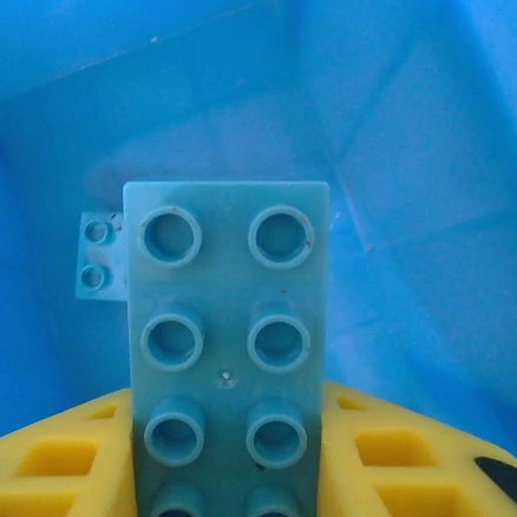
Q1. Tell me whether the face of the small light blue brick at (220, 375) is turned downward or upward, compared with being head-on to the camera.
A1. down

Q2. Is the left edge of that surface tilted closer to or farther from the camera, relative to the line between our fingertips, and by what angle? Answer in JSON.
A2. {"direction": "farther", "degrees": 3}

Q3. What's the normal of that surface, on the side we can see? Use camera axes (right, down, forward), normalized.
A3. (0.04, 0.18, -0.98)

